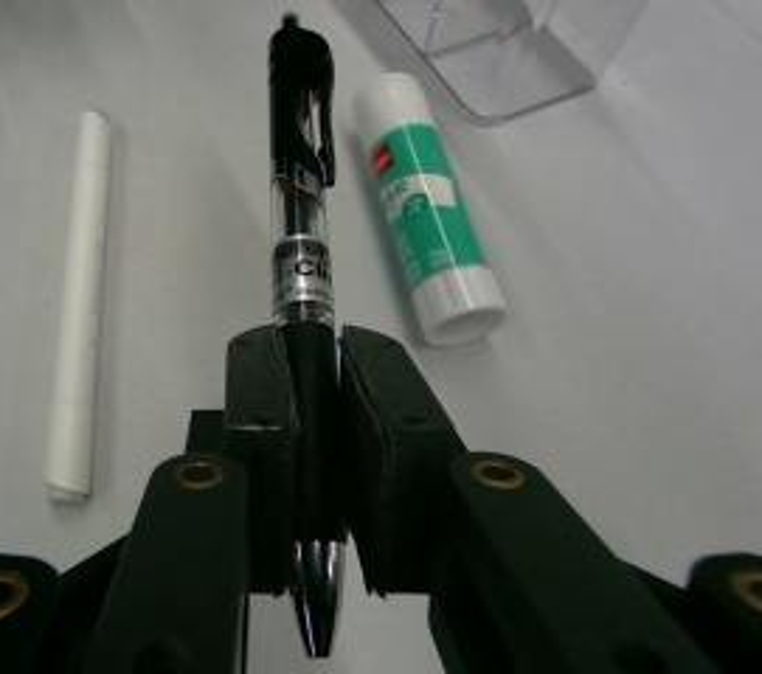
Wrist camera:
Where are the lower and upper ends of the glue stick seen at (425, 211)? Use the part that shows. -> (470, 341) and (378, 76)
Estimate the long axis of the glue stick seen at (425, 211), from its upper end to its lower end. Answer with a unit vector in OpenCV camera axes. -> [0.24, 0.89, -0.38]
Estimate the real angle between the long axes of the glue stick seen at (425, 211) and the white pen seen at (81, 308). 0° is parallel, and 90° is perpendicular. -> 6 degrees
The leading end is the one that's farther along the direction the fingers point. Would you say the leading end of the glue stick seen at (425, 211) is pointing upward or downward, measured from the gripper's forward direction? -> Up
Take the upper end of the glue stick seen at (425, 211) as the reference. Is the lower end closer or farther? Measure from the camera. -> Closer
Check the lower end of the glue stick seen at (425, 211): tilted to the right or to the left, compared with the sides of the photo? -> Right
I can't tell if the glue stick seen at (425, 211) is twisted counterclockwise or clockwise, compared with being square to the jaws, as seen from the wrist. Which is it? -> CCW
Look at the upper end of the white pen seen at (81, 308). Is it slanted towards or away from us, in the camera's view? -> Away
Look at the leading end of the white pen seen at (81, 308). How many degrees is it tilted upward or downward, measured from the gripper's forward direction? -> Up by 46 degrees
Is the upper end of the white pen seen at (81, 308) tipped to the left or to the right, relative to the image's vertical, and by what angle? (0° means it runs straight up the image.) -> Right by 4 degrees
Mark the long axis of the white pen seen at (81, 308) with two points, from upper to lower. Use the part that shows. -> (97, 110) and (66, 504)
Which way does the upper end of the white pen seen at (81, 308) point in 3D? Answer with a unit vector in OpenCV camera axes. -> [-0.15, -0.90, 0.42]
